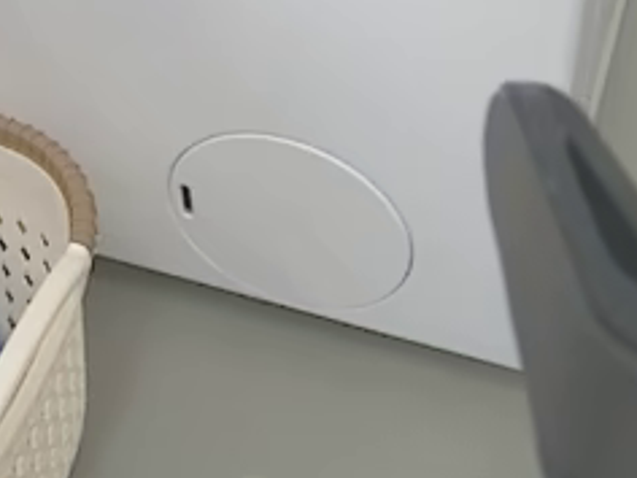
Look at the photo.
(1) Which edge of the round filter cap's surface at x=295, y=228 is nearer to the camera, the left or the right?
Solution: Right.
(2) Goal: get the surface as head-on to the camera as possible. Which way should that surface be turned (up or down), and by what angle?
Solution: Turn it 51° up.
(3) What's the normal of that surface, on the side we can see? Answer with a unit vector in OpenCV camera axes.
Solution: [-0.32, 0.74, -0.59]
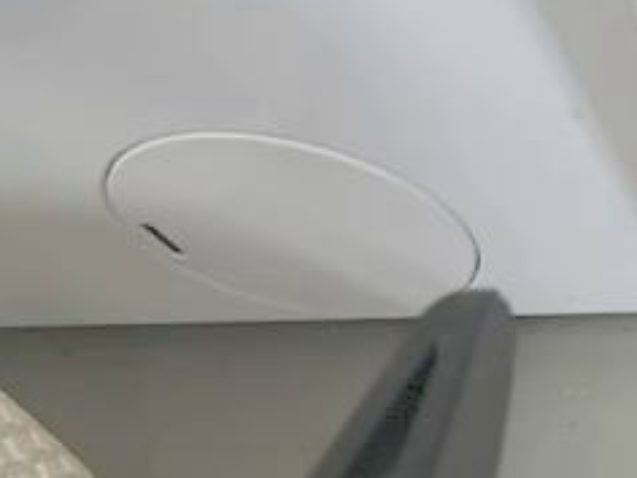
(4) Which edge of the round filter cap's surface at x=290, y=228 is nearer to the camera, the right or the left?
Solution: Right.
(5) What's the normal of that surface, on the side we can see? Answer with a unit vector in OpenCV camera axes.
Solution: [-0.26, 0.87, -0.43]
